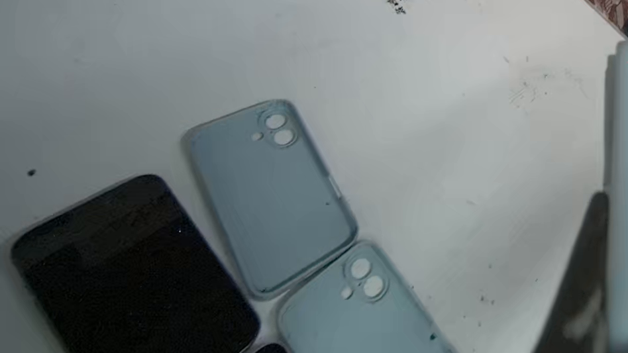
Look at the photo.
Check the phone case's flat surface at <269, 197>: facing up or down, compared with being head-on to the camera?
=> up
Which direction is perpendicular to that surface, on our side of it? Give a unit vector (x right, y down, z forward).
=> [0.09, -0.49, -0.87]
